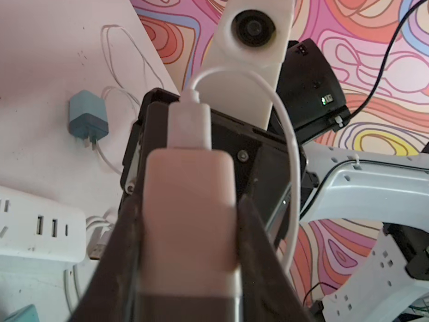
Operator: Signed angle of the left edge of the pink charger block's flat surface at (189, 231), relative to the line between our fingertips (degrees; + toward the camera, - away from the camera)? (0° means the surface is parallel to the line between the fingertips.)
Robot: 0
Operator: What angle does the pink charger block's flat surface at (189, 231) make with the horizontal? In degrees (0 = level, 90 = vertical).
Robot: 64°.
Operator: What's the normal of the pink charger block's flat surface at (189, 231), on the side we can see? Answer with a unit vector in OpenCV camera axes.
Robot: [0.08, -0.21, -0.97]
